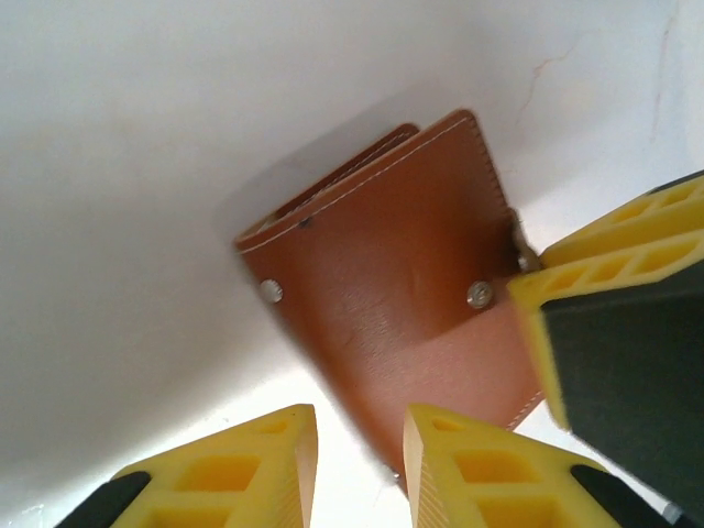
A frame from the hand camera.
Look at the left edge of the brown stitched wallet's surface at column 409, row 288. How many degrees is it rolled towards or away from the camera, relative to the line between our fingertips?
22 degrees towards the camera.

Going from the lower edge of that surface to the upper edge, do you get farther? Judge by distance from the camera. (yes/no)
No.

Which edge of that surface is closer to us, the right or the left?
The left edge.

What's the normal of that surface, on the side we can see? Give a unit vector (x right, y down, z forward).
x=0.36, y=0.13, z=-0.92

